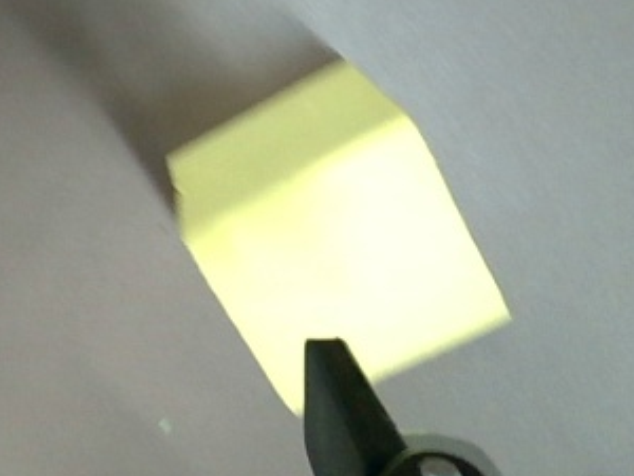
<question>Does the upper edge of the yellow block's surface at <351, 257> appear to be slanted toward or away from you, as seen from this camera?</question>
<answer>Toward me.</answer>
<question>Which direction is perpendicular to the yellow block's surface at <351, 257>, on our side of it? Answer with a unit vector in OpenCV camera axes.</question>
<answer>(0.18, 0.41, -0.89)</answer>
